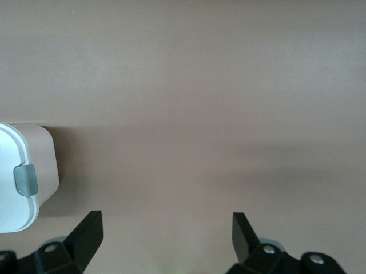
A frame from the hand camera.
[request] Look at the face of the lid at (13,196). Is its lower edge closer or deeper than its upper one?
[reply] deeper
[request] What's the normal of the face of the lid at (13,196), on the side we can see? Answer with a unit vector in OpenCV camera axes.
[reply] (0.10, 0.18, -0.98)
